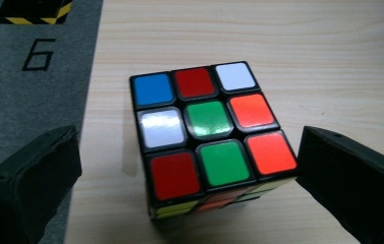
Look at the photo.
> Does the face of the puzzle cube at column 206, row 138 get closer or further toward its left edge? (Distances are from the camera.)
Closer.
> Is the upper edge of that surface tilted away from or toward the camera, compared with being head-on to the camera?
Away.
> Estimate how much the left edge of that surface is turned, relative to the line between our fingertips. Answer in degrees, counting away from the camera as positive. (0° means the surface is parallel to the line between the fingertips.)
-2
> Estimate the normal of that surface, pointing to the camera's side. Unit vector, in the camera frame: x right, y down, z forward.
x=0.12, y=-0.48, z=-0.87
